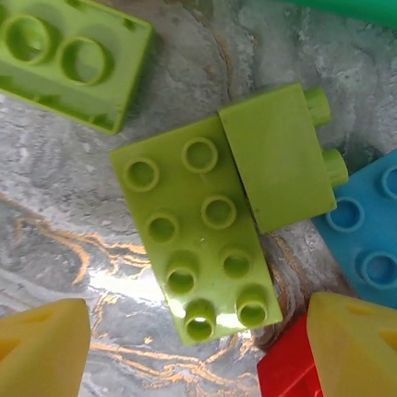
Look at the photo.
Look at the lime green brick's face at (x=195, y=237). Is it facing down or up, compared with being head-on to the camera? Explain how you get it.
Normal (right, down, forward): [-0.04, 0.31, -0.95]
Result: down
